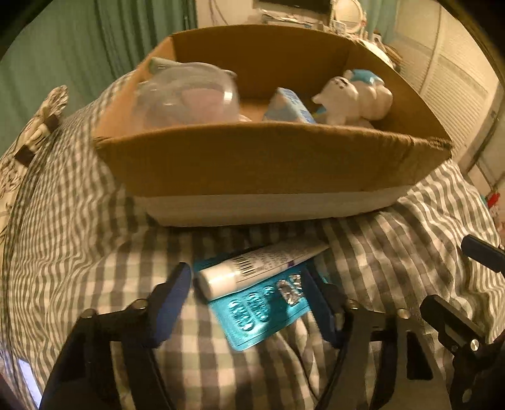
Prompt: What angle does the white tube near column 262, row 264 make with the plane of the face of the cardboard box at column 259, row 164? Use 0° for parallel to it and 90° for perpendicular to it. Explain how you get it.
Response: Ends: right column 324, row 237; left column 199, row 286
Axis, left to right (right, down, forward): (0.78, -0.12, 0.61)
Other normal: (0.09, 0.87, -0.48)
Result: 19 degrees

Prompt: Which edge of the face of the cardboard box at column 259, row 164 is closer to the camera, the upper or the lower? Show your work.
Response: Normal (right, down, forward): (0.09, 0.87, -0.48)
Result: Upper

